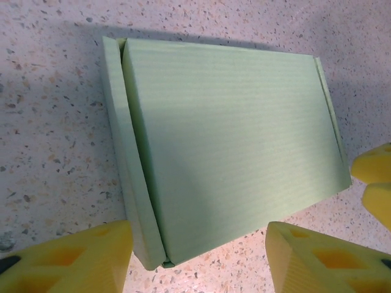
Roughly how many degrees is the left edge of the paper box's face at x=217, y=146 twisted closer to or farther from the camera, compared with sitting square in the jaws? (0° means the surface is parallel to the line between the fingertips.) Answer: 29 deg closer
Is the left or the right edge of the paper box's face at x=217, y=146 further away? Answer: right
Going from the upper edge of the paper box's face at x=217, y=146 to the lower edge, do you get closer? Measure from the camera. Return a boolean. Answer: true
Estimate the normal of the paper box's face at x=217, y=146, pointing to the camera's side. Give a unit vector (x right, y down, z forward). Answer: x=0.47, y=-0.17, z=-0.86
